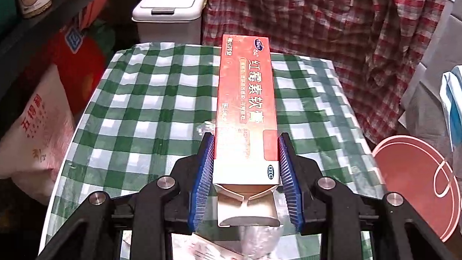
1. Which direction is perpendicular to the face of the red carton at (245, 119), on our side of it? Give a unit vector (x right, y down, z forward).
x=0.05, y=-0.41, z=-0.91
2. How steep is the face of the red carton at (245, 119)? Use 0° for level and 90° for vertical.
14 degrees
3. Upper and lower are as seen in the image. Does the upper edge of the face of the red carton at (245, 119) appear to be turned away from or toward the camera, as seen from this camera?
away from the camera
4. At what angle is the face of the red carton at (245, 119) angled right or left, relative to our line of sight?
right by 7 degrees
